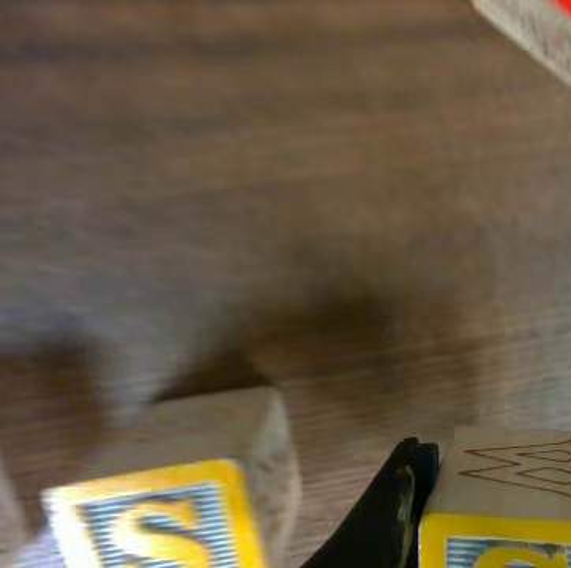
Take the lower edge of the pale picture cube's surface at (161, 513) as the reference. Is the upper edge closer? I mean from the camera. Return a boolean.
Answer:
True
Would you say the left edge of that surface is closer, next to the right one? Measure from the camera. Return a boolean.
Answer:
False
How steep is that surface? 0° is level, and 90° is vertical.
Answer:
1 degree
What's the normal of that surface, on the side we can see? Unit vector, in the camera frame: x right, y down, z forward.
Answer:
x=-0.22, y=0.21, z=-0.95
